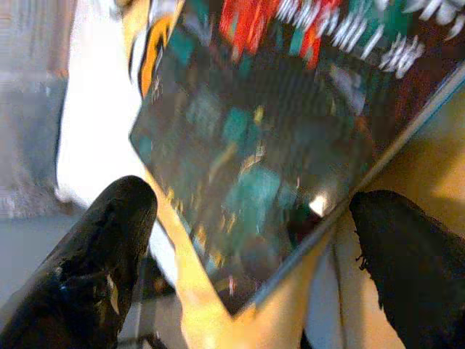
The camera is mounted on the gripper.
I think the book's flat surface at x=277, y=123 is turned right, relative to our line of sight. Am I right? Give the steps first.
Normal (right, down, forward): (-0.75, 0.04, -0.66)
Result: no
